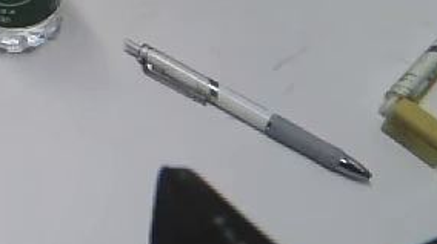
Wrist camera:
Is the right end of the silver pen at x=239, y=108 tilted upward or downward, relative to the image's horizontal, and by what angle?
28° down
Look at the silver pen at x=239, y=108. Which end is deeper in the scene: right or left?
left
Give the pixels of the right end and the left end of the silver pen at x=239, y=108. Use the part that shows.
x=370, y=177 and x=122, y=46
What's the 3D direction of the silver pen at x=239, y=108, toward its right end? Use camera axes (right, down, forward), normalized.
x=0.86, y=0.48, z=-0.18
